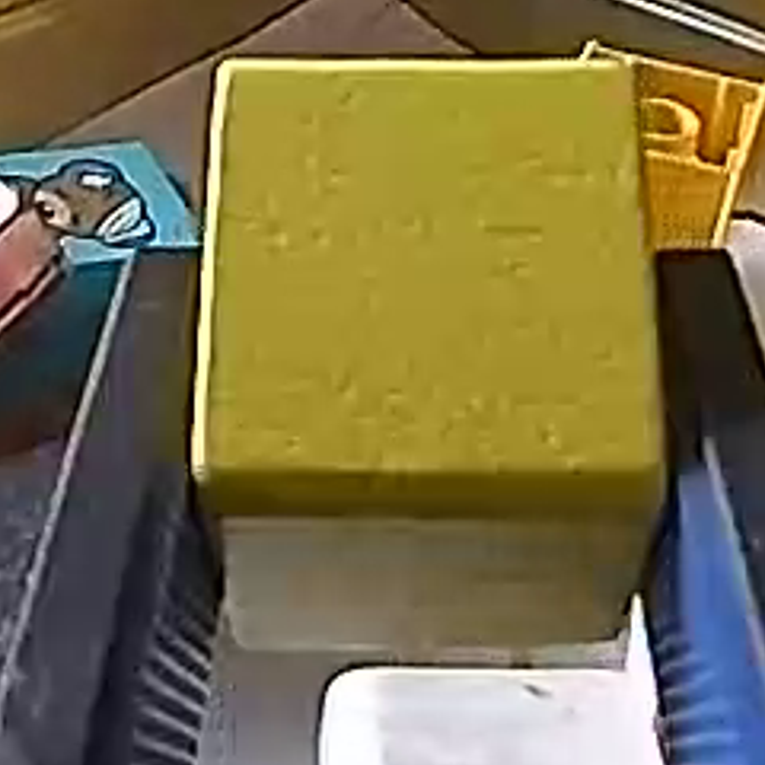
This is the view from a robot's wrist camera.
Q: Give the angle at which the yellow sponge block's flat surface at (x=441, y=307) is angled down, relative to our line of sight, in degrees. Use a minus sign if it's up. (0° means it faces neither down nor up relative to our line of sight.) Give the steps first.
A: Normal (right, down, forward): (-0.04, -0.37, -0.93)
Result: -24
